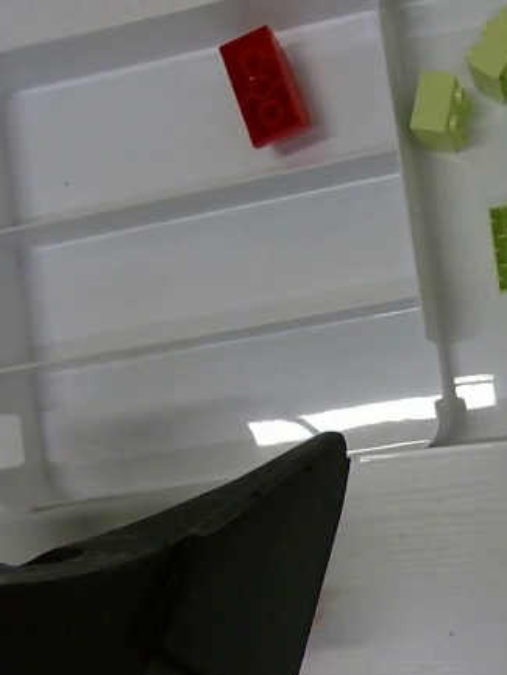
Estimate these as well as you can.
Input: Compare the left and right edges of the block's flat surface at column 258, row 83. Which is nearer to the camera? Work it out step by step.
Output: Normal (right, down, forward): [-0.44, -0.03, -0.90]
Result: right
